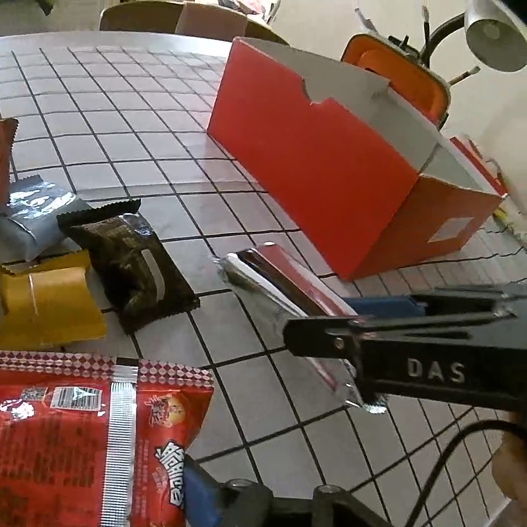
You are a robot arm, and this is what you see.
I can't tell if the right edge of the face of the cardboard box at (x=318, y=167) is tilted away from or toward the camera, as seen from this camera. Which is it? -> Toward
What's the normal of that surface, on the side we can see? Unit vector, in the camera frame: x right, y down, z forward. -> [-0.73, 0.18, -0.66]
